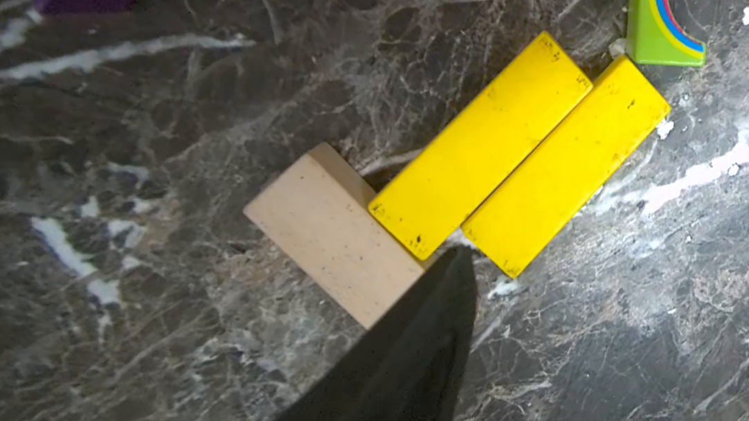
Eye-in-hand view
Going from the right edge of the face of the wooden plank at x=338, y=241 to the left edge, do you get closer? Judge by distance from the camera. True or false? false
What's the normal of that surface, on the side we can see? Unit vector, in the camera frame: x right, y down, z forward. x=-0.32, y=0.38, z=-0.87
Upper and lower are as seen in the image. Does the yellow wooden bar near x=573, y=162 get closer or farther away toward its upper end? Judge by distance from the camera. closer
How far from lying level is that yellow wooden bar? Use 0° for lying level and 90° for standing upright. 1°
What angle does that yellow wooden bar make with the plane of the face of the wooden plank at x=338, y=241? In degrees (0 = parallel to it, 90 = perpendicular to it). 0°
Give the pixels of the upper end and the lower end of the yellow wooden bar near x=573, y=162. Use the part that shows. x=648, y=78 and x=487, y=259
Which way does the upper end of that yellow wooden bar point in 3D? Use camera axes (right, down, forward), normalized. x=0.58, y=-0.64, z=-0.50
